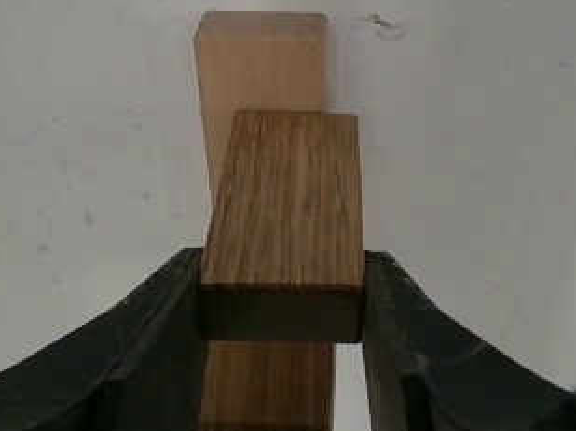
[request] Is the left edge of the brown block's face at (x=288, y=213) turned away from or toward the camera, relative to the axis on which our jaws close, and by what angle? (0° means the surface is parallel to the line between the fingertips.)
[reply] toward by 2 degrees
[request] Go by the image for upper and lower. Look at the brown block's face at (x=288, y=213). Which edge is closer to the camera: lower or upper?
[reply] lower
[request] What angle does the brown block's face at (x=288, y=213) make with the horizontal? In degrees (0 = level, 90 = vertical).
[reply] 88 degrees
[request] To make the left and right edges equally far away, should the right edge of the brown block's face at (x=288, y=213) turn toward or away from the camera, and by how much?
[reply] 0 degrees
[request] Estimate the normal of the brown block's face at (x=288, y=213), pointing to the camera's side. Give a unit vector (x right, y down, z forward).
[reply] x=0.00, y=-0.76, z=-0.65
